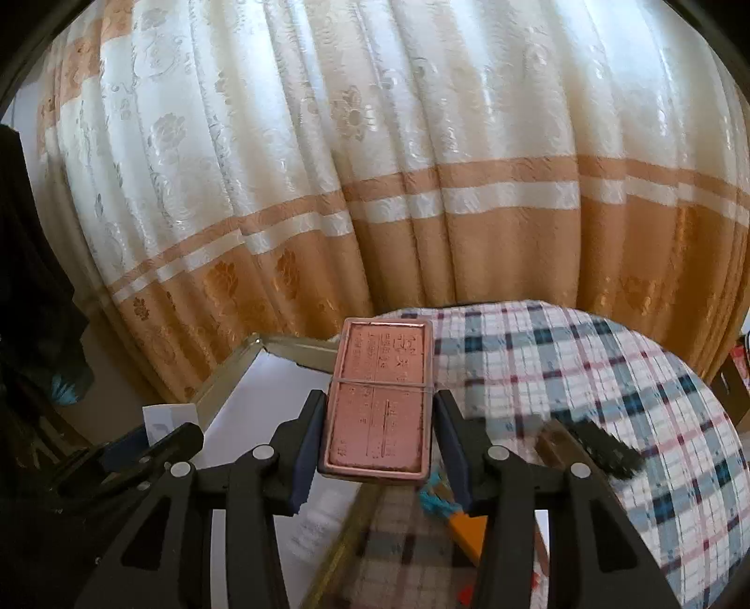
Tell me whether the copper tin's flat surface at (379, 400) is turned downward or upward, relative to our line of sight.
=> Upward
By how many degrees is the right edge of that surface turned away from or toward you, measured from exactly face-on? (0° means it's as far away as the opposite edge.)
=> Toward me by 6°
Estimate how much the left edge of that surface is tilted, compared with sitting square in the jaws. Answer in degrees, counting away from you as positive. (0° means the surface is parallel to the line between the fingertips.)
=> 6
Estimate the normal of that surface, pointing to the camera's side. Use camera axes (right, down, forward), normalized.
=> (-0.11, -0.65, -0.75)
